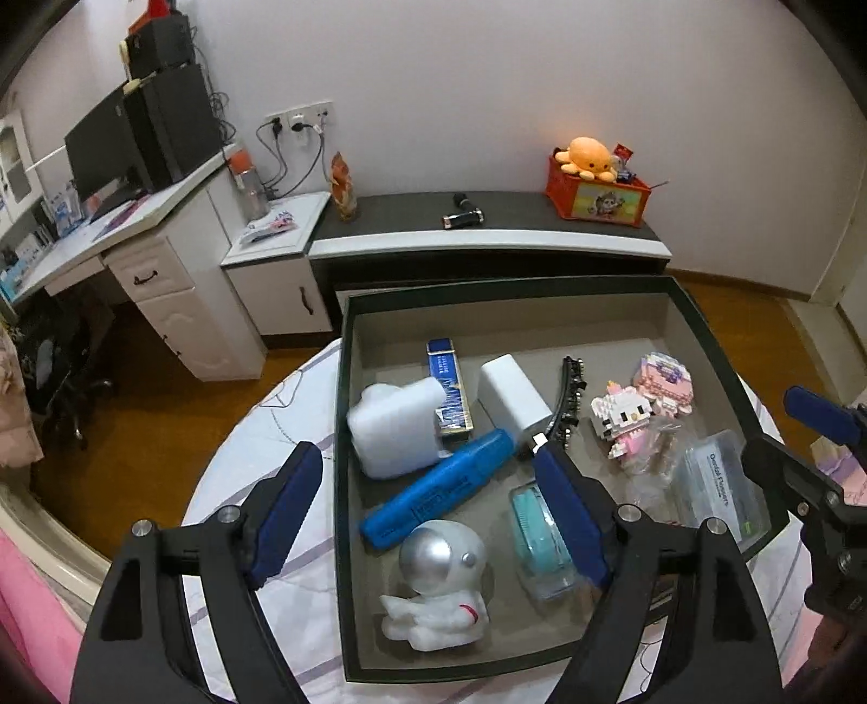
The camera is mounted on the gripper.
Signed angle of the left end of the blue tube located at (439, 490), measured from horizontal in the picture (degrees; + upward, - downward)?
-36
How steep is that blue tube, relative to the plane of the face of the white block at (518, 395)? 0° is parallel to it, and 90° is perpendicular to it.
6 deg
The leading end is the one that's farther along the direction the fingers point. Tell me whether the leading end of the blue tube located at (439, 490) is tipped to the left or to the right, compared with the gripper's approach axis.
Right
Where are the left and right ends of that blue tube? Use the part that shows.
(366, 540) and (509, 435)
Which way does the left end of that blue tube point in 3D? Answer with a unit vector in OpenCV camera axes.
[-0.80, 0.55, -0.25]
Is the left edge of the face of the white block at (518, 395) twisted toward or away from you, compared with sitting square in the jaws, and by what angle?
Away by 4 deg
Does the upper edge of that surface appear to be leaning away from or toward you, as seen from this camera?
Away
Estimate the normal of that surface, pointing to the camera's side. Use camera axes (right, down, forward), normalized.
[-0.03, -0.60, -0.80]
